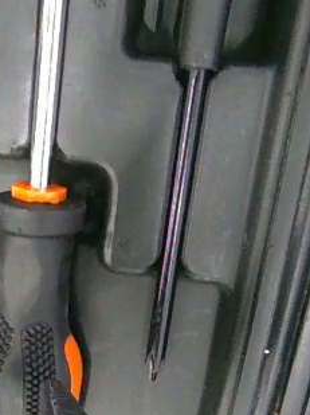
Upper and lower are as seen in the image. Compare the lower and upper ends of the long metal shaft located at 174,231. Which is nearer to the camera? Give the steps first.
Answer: Ends: upper 198,68; lower 152,379
Axis, lower to upper (right, down, forward): x=0.11, y=-0.97, z=-0.22
Result: The upper end
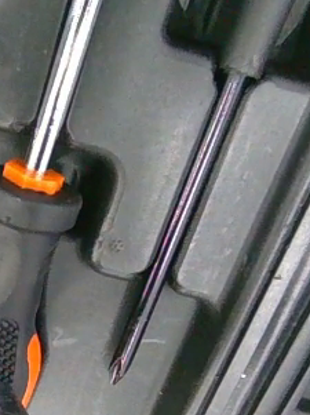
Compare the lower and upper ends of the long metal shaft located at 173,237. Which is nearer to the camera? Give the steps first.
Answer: Ends: upper 240,73; lower 114,383
Axis, lower to upper (right, down, forward): x=0.32, y=-0.90, z=-0.29
Result: The upper end
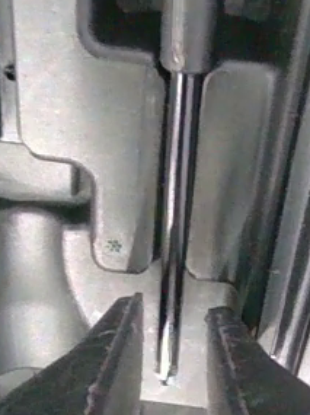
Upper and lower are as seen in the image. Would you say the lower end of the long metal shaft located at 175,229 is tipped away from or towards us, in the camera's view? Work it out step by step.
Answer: Ends: lower 166,383; upper 184,73
Axis, upper to lower (right, down, forward): x=-0.03, y=0.84, z=0.54
Result: Away from us
